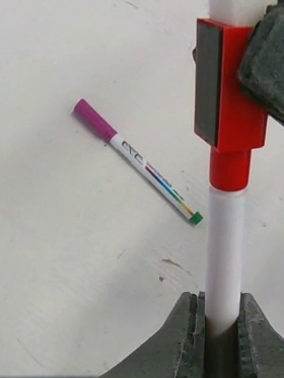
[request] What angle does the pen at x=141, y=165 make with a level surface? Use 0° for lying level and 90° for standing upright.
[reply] 1°
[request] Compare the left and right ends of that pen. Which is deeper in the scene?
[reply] left
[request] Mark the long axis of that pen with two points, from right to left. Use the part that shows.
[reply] x=199, y=222 and x=77, y=103
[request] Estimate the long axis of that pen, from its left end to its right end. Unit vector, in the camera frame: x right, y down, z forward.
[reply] (0.71, 0.69, -0.13)
